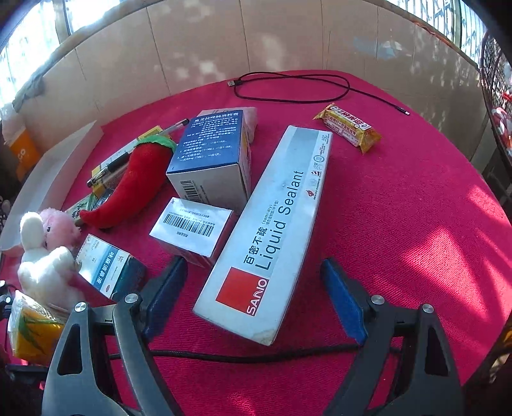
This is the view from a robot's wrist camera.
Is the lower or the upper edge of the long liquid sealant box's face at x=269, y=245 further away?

Upper.

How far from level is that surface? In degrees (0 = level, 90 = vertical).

0°.

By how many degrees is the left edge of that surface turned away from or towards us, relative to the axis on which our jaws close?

Away by 7°.

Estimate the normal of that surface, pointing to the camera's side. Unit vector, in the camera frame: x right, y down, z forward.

x=-0.11, y=-0.60, z=-0.79

